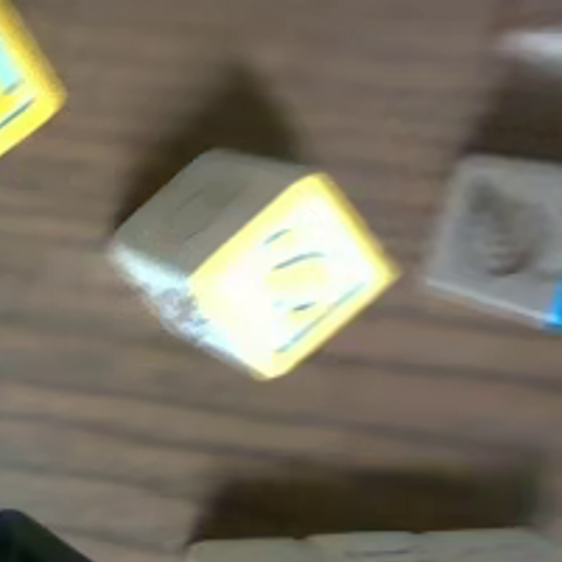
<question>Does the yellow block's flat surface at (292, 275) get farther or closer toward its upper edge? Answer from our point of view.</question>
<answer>closer</answer>
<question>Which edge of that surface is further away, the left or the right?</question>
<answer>right</answer>
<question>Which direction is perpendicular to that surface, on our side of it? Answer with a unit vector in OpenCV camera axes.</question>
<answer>x=0.61, y=0.27, z=-0.75</answer>
